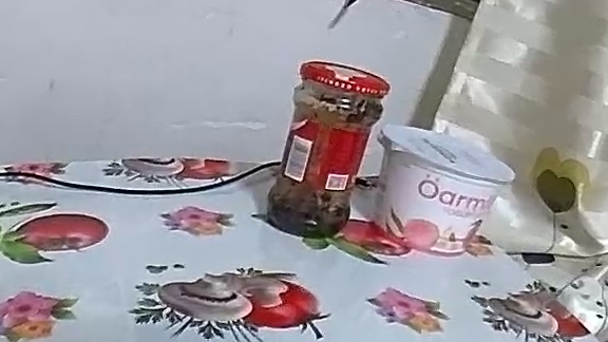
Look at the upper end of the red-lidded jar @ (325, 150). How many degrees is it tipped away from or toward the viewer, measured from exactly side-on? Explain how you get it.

Ends: upper (353, 67); lower (299, 234)
Axis, lower to upper (right, down, forward): x=0.26, y=-0.92, z=-0.31
Result: 16 deg toward.

